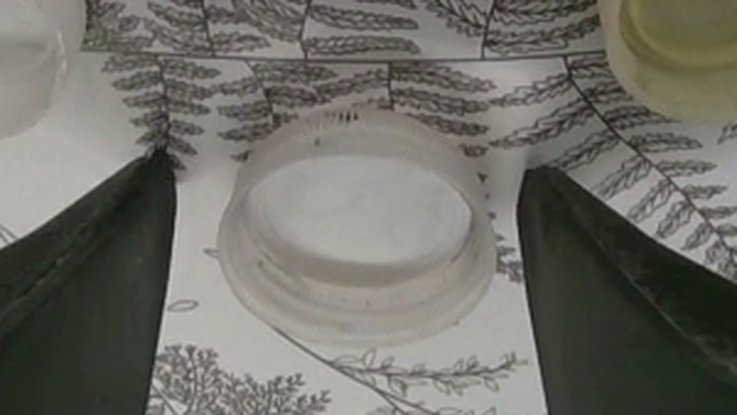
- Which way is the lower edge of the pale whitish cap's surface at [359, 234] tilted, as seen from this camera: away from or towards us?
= away
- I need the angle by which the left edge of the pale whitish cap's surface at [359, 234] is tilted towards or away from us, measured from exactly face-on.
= 1 degree away
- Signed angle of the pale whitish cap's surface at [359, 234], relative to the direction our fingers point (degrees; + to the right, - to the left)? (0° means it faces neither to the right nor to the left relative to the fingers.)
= 0
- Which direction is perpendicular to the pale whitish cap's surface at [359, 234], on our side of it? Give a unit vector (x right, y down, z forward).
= x=0.00, y=0.68, z=-0.73
